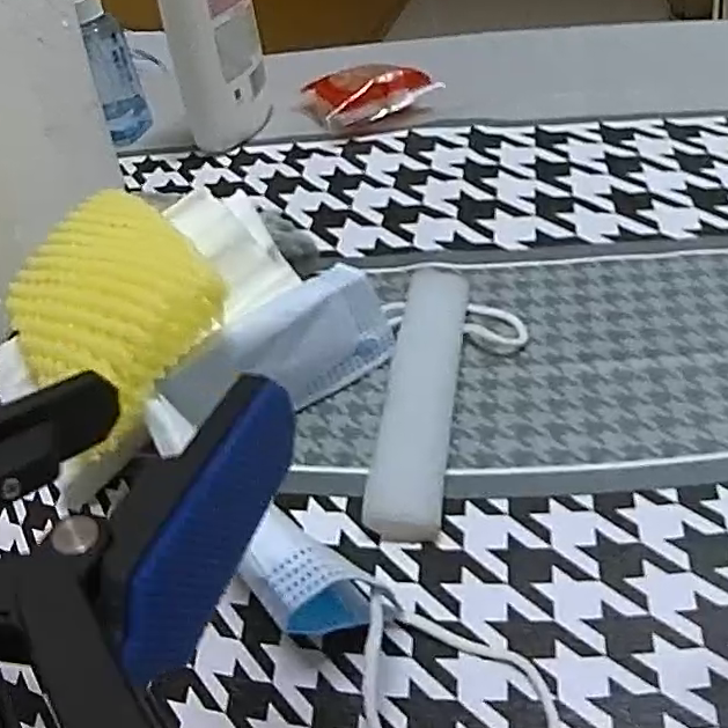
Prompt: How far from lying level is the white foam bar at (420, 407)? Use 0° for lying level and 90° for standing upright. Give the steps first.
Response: Ends: lower (400, 543); upper (444, 270)
Axis, upper to lower (right, down, forward): (-0.20, 0.73, -0.65)
Up: (-0.23, -0.70, -0.68)
Result: 1 degree

